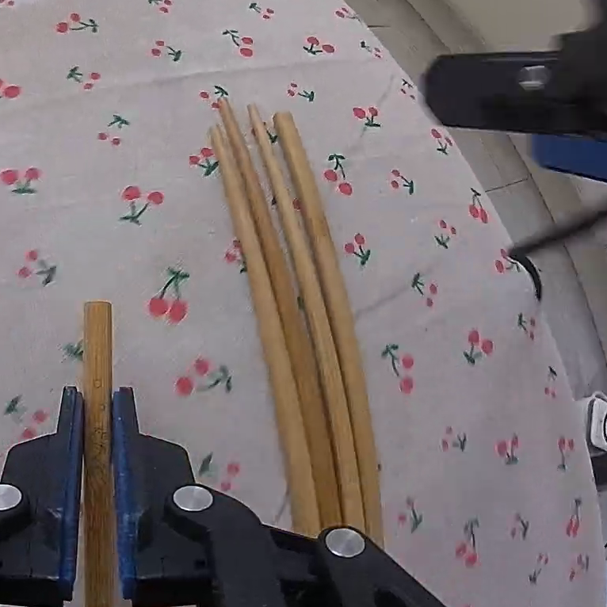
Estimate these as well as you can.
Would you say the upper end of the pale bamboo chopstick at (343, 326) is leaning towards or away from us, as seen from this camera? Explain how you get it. Ends: upper (279, 112); lower (375, 545)
Axis, lower to upper (right, down, forward): (-0.23, -0.95, 0.21)
Result: Away
